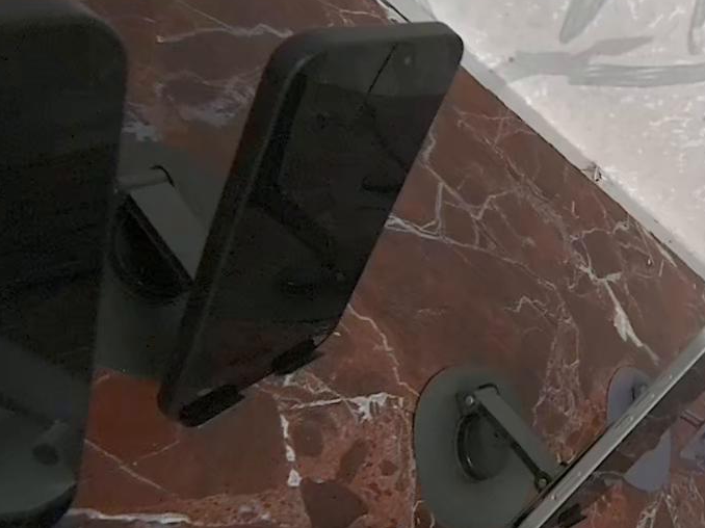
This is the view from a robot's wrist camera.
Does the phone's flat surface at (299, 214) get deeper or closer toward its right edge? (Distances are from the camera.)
Deeper
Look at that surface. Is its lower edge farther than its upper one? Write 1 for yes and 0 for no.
1
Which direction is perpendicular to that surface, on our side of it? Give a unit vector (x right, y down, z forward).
(0.65, 0.65, -0.39)
